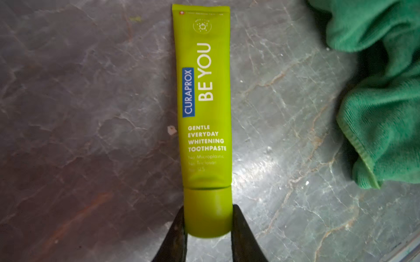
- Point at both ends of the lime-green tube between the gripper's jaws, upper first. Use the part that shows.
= (201, 4) and (211, 237)
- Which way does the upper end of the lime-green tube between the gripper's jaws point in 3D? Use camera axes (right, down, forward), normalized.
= [-0.05, -0.97, 0.22]
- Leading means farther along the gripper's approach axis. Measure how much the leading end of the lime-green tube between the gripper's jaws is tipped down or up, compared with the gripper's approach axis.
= up by 50°
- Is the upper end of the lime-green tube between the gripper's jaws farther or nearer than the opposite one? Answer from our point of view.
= farther
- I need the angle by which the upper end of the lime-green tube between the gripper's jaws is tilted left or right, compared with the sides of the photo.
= left by 2°
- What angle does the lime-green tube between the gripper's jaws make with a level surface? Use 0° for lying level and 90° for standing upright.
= 14°
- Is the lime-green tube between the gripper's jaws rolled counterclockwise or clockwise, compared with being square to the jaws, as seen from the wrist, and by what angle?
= counterclockwise by 3°
